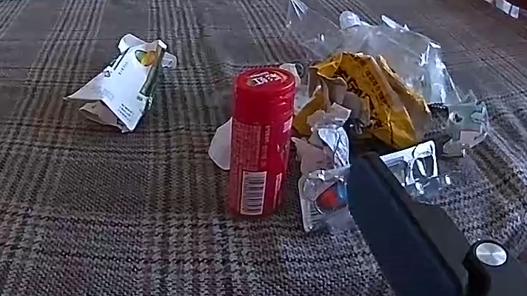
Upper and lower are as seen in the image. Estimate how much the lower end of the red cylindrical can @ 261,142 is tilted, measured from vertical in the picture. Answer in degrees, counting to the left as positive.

4

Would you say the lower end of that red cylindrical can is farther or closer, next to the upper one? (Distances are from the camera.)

Farther

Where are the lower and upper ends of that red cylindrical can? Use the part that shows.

254,221 and 265,63

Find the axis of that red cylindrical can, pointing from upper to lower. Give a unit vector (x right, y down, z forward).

[-0.05, 0.83, 0.55]

